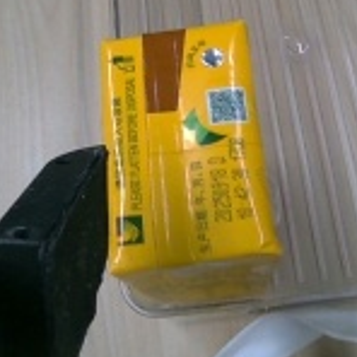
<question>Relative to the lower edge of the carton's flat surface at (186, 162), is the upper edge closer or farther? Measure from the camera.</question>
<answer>Farther.</answer>
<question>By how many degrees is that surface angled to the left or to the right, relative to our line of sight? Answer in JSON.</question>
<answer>{"direction": "left", "degrees": 7}</answer>
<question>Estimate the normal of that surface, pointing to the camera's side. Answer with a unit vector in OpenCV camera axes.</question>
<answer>x=-0.12, y=-0.30, z=-0.95</answer>
